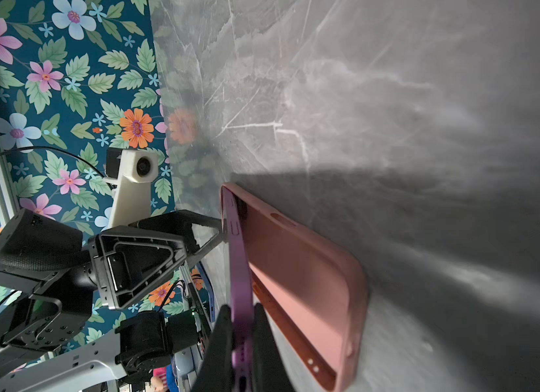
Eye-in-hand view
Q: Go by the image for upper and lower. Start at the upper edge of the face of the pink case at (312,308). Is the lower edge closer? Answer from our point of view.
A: no
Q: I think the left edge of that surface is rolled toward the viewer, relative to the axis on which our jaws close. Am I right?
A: no
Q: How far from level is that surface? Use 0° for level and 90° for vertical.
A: 3 degrees
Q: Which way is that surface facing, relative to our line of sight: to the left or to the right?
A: to the left
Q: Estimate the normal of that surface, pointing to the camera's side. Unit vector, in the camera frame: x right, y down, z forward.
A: [-0.82, 0.20, -0.53]
